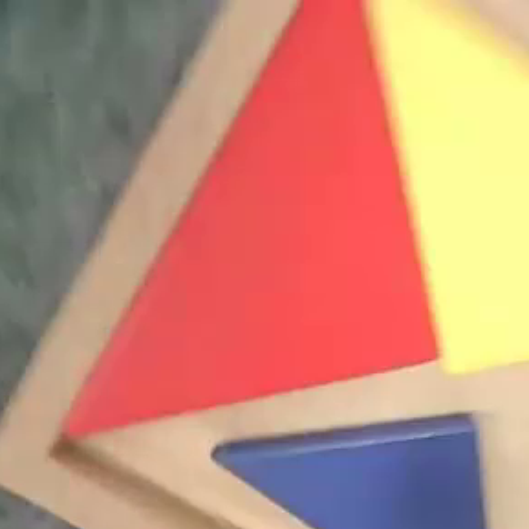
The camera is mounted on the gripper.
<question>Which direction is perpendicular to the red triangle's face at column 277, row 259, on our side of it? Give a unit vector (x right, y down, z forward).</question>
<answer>[-0.07, 0.10, -0.99]</answer>
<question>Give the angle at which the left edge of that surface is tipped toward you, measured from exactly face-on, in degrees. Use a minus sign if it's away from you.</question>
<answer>-3</answer>
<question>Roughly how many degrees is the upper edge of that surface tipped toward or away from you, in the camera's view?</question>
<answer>5° toward.</answer>
